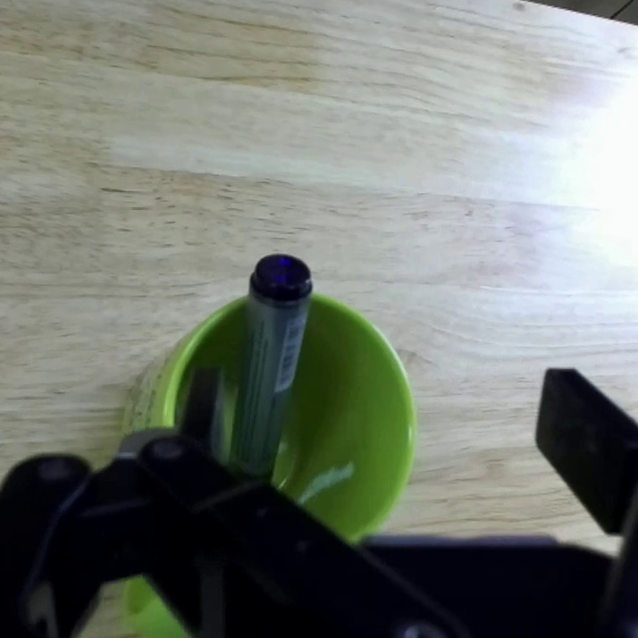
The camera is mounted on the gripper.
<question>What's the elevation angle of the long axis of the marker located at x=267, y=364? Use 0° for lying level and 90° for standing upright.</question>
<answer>52 degrees</answer>
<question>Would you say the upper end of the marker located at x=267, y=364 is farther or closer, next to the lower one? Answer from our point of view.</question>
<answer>Closer</answer>
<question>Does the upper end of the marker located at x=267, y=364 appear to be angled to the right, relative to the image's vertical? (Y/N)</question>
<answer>Y</answer>
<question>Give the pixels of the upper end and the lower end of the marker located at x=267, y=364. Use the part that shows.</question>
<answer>x=287, y=255 and x=247, y=476</answer>
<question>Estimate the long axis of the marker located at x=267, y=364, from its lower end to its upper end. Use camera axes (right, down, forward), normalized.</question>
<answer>[0.18, -0.76, -0.62]</answer>
